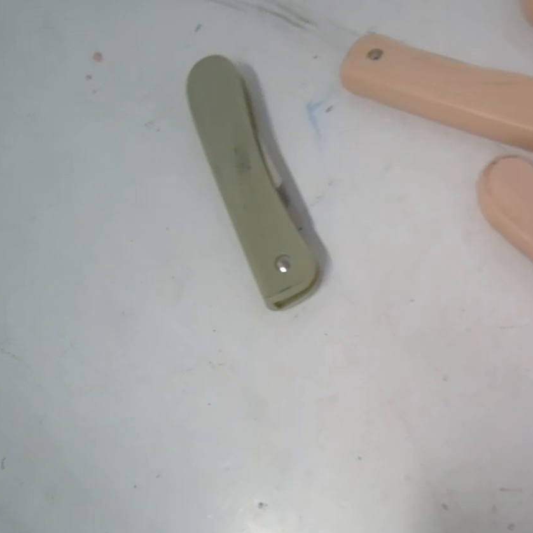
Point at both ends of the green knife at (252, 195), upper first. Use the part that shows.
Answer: (197, 58) and (296, 303)
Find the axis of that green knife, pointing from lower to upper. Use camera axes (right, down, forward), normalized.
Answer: x=-0.29, y=-0.78, z=0.55
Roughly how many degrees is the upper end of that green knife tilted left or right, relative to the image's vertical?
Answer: 22 degrees left.
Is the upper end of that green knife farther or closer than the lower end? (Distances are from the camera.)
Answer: Farther.
